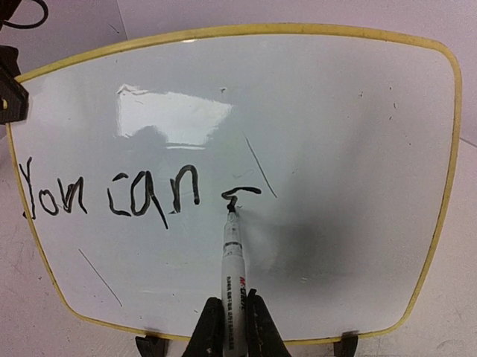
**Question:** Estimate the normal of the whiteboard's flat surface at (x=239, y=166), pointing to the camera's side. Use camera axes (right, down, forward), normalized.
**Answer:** (-0.08, 0.30, -0.95)

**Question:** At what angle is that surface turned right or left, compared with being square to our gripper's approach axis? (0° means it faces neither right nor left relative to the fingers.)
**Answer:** 6 degrees left

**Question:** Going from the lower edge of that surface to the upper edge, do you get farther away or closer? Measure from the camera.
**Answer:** closer

